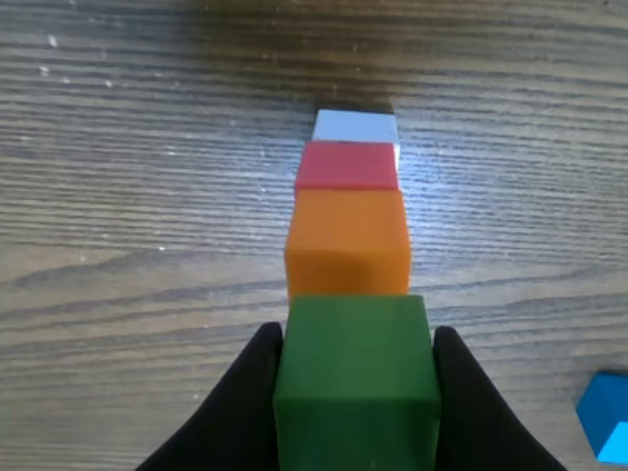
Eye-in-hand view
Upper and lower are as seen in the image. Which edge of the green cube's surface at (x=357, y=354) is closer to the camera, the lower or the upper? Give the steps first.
Normal (right, down, forward): x=-0.05, y=-0.77, z=-0.64
Result: lower
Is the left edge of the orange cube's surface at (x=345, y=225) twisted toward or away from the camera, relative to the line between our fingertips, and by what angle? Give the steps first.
Normal (right, down, forward): x=-0.02, y=-0.69, z=-0.72
Line between the fingertips: x=1.00, y=0.03, z=-0.09
Result: toward by 1 degree
